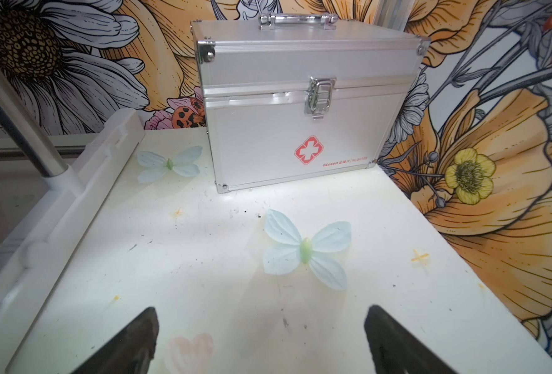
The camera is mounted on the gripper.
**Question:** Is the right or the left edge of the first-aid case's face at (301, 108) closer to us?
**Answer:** The left edge

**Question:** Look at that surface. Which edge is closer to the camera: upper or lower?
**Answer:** The upper edge

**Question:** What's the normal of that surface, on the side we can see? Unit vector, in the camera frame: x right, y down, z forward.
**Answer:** [0.31, 0.64, -0.71]

